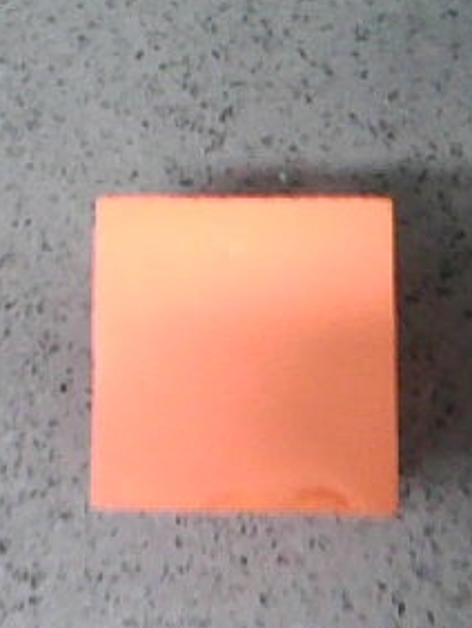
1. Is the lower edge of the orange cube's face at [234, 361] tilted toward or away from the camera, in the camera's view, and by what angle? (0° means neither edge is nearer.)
toward the camera by 5°
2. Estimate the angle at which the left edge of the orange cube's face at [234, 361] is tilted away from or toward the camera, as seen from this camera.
away from the camera by 1°
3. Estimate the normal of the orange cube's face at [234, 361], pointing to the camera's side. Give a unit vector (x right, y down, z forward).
x=-0.02, y=-0.13, z=-0.99
